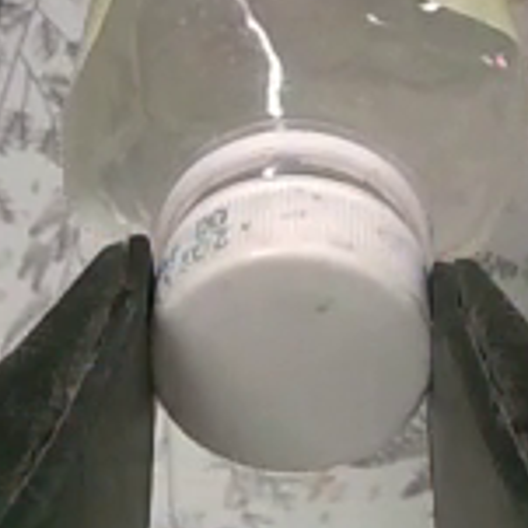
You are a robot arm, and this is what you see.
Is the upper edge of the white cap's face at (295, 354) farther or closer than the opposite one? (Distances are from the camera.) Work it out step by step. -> Normal (right, down, forward): (-0.02, 0.55, -0.83)
Result: closer
